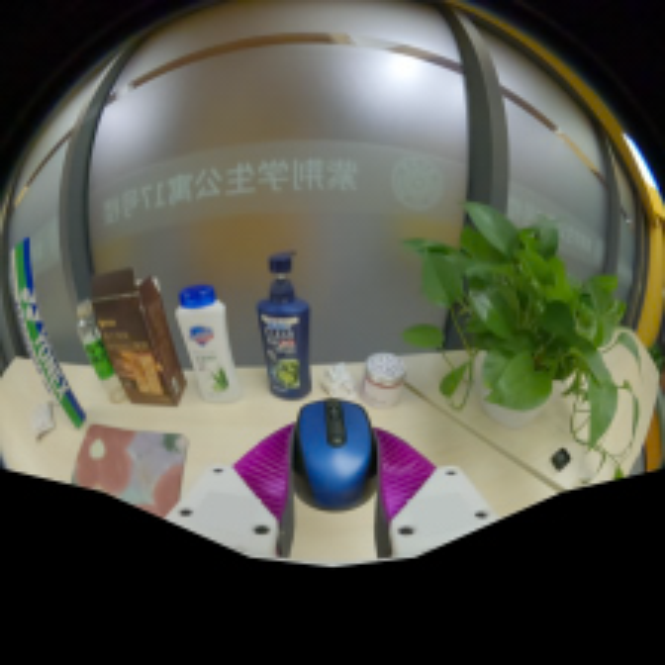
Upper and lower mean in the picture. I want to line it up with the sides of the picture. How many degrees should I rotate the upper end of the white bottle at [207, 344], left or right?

turn it right by 15 deg

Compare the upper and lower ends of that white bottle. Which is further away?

lower

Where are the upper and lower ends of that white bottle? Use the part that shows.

[194, 285] and [225, 402]

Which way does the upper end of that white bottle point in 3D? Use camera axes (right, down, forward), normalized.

(-0.01, -0.88, -0.47)

